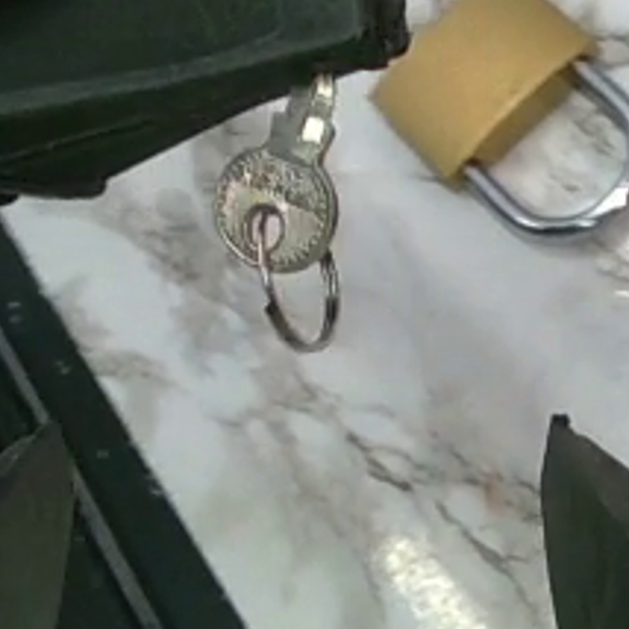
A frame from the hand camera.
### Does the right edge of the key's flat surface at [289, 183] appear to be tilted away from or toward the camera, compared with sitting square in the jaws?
Toward the camera.

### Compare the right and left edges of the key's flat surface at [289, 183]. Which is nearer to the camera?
The right edge.

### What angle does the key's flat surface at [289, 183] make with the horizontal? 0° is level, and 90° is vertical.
15°.

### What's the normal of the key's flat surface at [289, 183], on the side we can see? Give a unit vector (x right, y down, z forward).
[-0.47, -0.06, -0.88]

